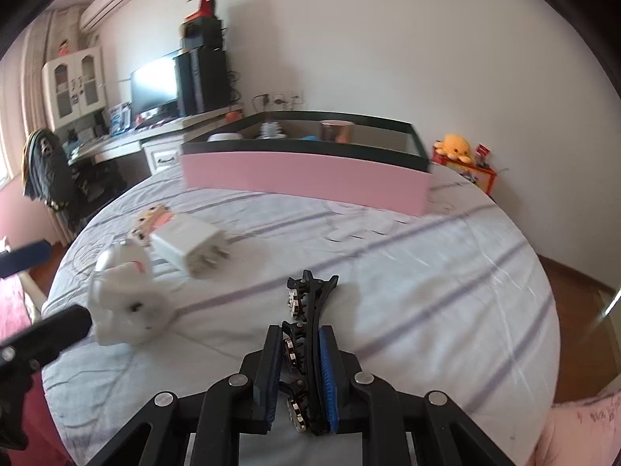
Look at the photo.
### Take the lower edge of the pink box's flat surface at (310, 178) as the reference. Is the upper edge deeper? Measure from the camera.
nope

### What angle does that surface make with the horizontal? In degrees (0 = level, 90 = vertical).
88 degrees

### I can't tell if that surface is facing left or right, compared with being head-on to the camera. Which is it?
left

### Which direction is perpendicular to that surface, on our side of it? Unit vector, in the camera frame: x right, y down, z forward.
[-0.30, 0.52, -0.80]

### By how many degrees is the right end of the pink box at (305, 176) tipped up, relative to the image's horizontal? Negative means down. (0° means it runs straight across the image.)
-6

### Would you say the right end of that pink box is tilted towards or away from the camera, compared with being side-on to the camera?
towards

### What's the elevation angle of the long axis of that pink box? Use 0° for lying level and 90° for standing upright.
0 degrees

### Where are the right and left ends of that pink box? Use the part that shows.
(427, 197) and (180, 171)

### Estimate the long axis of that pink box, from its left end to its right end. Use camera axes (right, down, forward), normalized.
[0.95, 0.17, -0.25]

